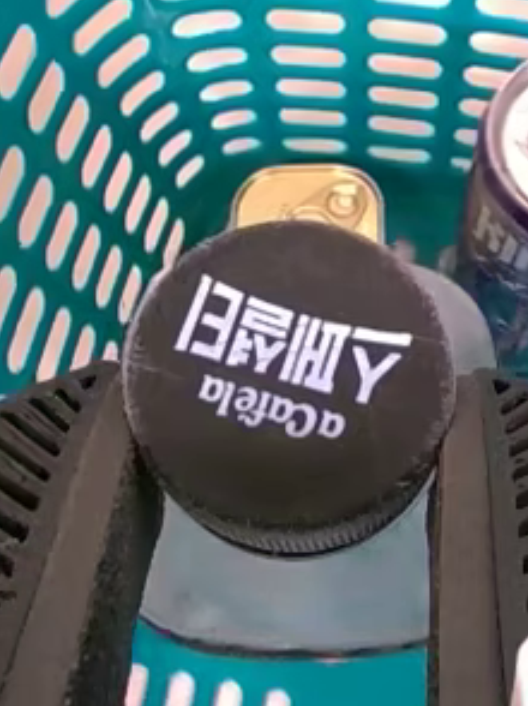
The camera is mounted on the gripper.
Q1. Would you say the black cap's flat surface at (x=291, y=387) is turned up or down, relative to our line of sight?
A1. up

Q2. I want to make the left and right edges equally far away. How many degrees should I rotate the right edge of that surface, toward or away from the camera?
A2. turn it away from the camera by 3 degrees

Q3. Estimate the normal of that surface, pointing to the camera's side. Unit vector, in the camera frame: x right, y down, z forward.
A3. [-0.07, -0.32, -0.94]

